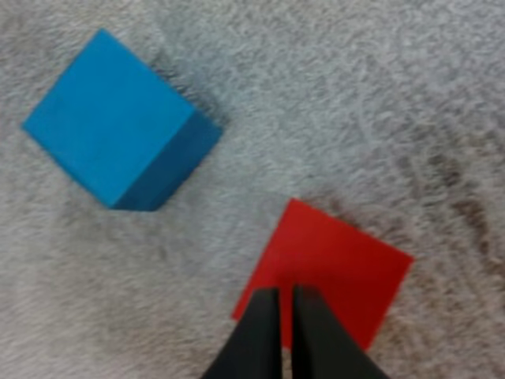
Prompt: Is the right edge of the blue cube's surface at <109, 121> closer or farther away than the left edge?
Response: closer

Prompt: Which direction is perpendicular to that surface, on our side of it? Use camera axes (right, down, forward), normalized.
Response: x=-0.14, y=-0.03, z=-0.99

